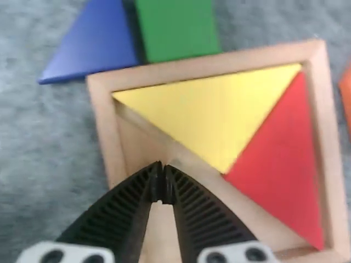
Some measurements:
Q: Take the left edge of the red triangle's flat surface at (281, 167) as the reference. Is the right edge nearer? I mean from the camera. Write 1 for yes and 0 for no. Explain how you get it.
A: Normal (right, down, forward): [0.09, 0.03, -1.00]
Result: 0
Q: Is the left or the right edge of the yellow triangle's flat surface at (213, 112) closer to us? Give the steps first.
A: Normal (right, down, forward): [0.09, 0.02, -1.00]
Result: left
